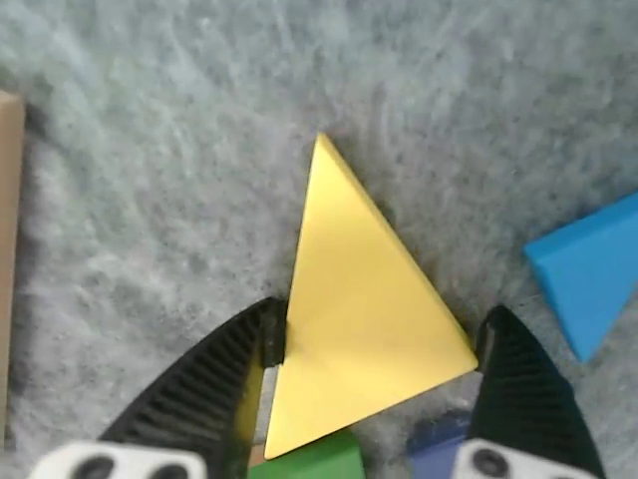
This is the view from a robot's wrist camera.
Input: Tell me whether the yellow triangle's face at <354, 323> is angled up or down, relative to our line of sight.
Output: down
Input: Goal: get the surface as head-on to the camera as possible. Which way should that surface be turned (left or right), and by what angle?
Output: turn it right by 1 degree
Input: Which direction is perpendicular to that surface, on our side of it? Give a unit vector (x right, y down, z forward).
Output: (-0.08, 0.45, -0.89)
